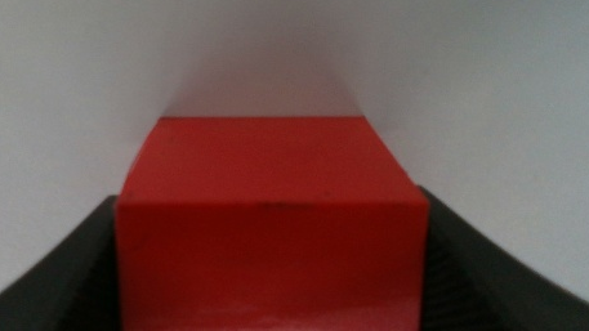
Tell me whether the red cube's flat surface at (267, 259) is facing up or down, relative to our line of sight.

down

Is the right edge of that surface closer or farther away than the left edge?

farther away

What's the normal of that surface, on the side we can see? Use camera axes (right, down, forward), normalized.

(0.18, 0.27, -0.95)

